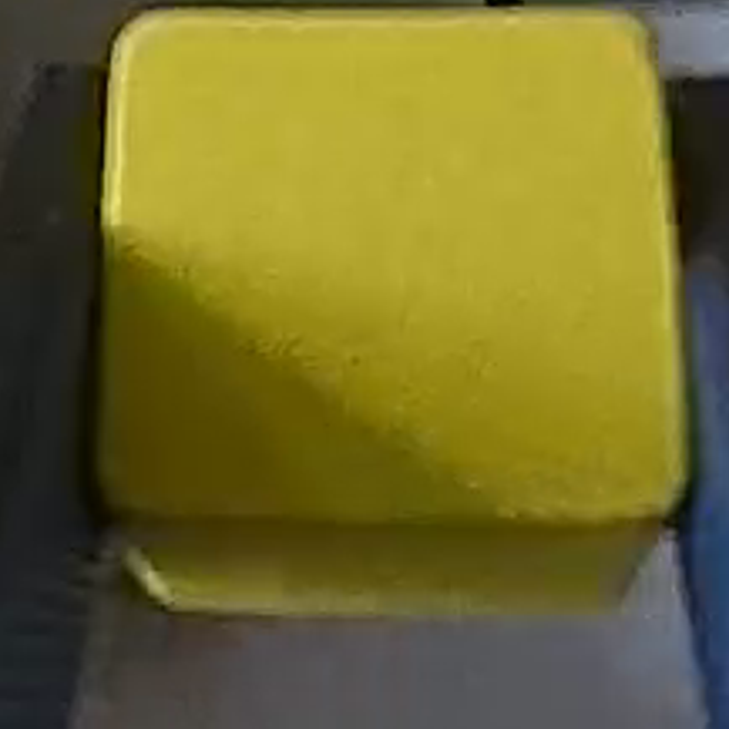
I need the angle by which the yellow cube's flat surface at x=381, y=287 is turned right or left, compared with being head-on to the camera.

left by 1°

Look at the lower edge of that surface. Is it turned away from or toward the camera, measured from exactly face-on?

toward

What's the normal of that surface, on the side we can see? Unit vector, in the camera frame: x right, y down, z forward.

x=-0.02, y=-0.25, z=-0.97

